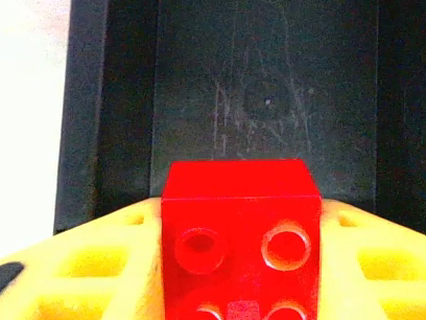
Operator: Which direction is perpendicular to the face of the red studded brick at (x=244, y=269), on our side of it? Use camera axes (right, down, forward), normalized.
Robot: x=0.00, y=0.32, z=-0.95
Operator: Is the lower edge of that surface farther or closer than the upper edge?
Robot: farther
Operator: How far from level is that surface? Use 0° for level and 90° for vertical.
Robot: 9°
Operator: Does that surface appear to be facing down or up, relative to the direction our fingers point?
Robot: up
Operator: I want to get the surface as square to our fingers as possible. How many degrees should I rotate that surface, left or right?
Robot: turn it left by 4°
